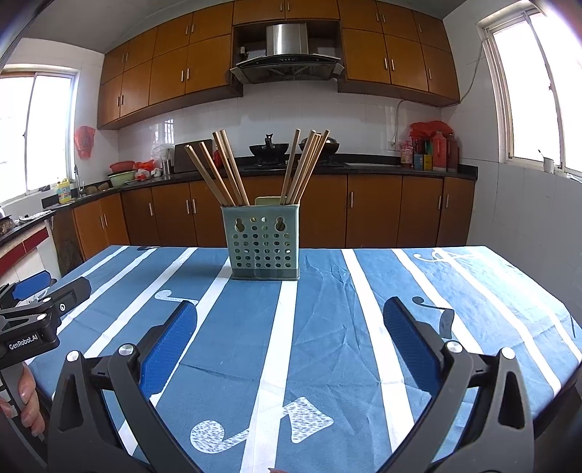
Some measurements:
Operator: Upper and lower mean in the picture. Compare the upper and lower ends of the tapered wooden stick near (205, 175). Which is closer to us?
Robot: Upper
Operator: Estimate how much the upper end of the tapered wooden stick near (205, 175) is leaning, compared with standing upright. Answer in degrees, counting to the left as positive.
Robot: 27
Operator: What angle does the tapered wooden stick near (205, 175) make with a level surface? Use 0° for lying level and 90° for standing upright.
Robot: 61 deg
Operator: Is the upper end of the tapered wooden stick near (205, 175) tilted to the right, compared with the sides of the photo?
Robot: No
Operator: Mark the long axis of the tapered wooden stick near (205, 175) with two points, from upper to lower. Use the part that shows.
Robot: (186, 145) and (225, 206)
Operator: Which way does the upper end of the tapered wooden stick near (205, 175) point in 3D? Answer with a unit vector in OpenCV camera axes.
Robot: (-0.37, -0.69, -0.62)
